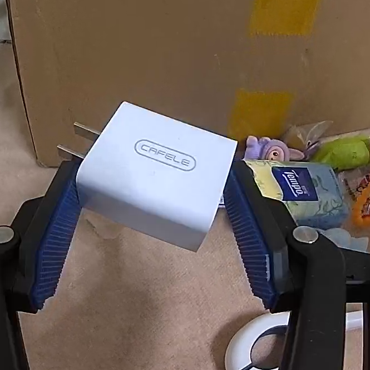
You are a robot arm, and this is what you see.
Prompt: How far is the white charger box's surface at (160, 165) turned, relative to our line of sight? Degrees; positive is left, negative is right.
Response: -6

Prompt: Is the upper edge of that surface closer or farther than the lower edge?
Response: Farther

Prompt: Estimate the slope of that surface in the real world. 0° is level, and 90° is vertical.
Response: 11 degrees

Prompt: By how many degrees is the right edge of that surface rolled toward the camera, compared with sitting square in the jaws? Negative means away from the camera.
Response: -4

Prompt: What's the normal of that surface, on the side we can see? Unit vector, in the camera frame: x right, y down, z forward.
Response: x=0.15, y=-0.48, z=-0.87

